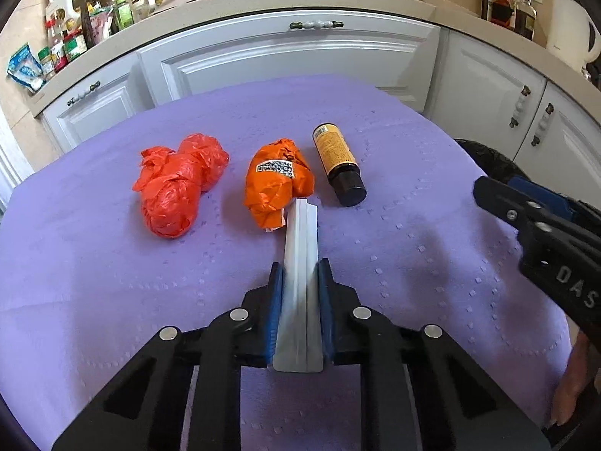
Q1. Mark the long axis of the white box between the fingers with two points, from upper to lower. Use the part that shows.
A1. x=301, y=198 and x=298, y=372

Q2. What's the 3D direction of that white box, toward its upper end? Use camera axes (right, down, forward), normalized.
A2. (0.01, -0.84, 0.55)

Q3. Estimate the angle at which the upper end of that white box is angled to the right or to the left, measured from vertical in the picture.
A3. Right by 1 deg.

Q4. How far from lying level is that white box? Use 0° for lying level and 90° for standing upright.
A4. 2 deg.

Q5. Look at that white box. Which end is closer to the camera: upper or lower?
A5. Lower.

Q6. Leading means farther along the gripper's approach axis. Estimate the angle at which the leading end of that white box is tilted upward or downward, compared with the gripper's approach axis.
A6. Up by 38 deg.

